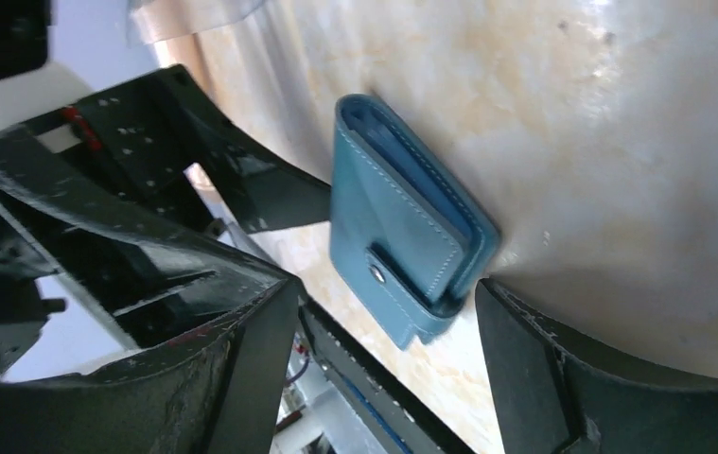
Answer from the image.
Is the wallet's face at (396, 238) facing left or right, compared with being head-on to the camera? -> left
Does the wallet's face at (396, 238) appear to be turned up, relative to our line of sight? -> no
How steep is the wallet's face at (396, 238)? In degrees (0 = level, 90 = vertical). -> 5 deg
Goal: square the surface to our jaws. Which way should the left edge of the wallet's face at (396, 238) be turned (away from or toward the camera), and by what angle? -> turn it 49 deg toward the camera
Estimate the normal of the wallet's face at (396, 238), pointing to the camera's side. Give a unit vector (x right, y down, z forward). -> [-0.79, 0.46, -0.41]
